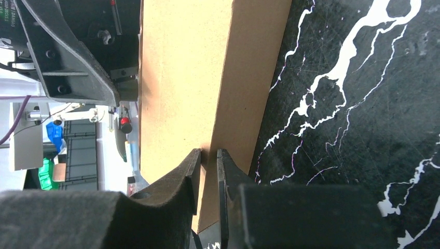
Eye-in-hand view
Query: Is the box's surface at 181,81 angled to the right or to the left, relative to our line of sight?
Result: Left.
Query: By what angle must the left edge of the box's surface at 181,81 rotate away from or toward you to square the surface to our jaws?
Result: Turn it 44 degrees toward me.
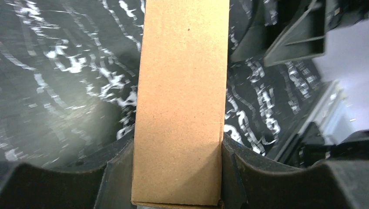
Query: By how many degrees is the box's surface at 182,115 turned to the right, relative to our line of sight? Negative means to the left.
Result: 0
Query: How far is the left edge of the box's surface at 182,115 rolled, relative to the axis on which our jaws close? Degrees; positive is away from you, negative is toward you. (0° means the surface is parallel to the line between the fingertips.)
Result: 1
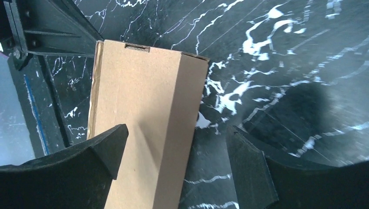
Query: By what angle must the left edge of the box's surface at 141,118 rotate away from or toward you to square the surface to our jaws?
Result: Turn it 32 degrees toward me.
